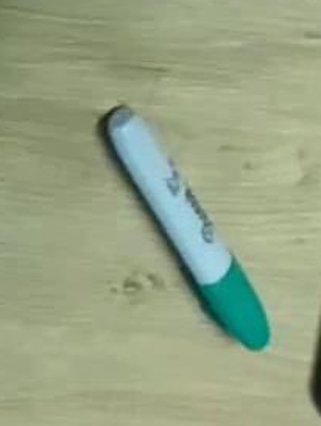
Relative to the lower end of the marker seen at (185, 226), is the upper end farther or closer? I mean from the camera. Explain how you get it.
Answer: Ends: upper (111, 110); lower (264, 347)
Axis, lower to upper (right, down, forward): [-0.41, -0.66, -0.63]
Result: closer
